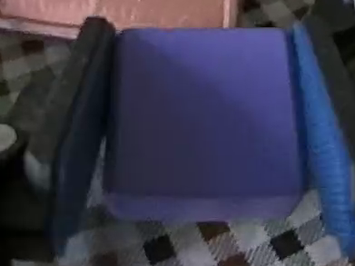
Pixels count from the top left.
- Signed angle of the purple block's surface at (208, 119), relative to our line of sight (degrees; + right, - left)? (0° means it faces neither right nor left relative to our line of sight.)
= 0
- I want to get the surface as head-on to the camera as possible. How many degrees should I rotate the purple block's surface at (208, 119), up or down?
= turn it down by 17 degrees
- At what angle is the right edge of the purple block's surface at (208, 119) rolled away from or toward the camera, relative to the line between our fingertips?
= toward the camera by 1 degree
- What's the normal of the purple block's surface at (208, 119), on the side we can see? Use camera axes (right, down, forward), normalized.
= (-0.04, -0.28, -0.96)
